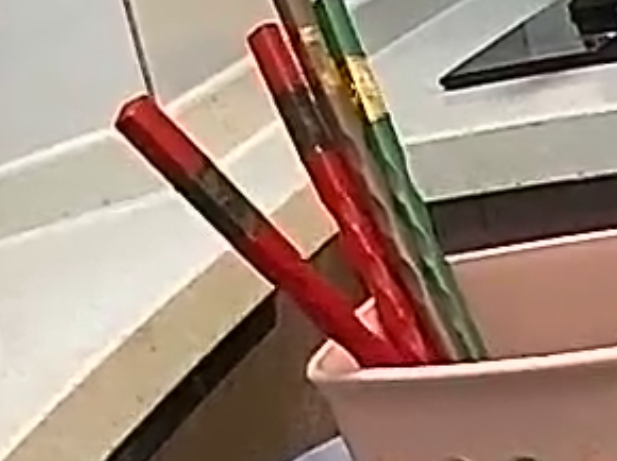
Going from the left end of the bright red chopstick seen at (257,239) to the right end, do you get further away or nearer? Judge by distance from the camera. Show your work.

Ends: right (395,374); left (123,104)
Axis, left to right (right, down, forward): (0.66, 0.65, 0.38)
Result: further away

